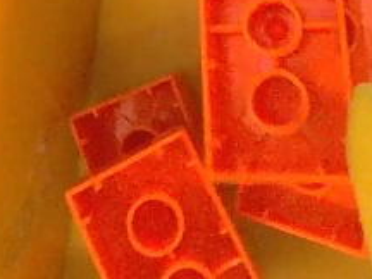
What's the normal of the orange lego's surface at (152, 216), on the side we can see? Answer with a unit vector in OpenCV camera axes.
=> (-0.09, 0.19, -0.98)
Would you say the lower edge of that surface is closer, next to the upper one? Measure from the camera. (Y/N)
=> N
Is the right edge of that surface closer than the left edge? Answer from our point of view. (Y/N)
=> Y
